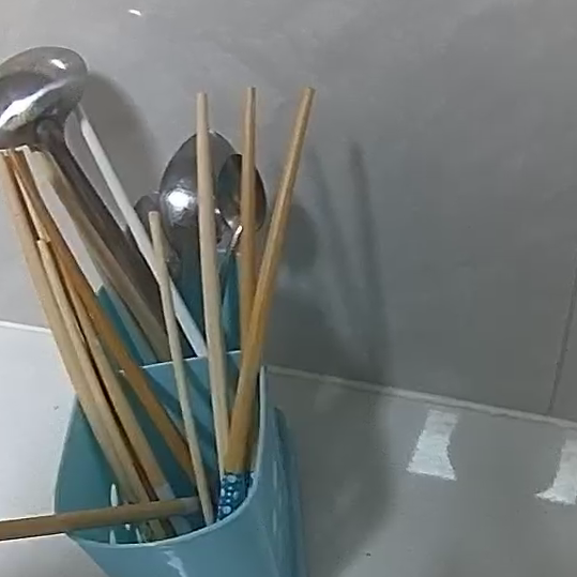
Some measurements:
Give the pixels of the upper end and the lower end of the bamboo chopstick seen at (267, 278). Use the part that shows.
(308, 87) and (233, 472)
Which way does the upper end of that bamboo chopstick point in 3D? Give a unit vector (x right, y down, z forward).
x=0.18, y=-0.97, z=0.13
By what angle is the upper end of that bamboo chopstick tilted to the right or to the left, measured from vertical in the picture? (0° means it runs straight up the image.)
right by 11 degrees
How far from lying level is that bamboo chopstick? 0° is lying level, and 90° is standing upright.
40 degrees
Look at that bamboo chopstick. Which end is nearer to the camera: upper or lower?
lower
